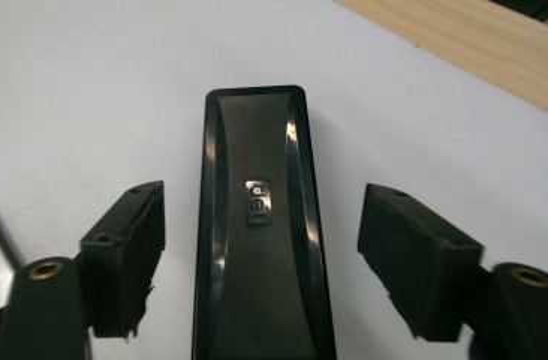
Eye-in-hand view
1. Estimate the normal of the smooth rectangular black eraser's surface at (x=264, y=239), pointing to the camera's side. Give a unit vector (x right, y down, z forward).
x=0.02, y=-0.45, z=-0.89
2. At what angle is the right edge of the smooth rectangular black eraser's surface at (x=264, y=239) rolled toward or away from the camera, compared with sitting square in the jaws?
6 degrees toward.
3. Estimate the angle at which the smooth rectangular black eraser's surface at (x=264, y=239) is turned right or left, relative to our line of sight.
0 degrees.
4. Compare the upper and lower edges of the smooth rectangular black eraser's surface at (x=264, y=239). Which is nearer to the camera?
Lower.
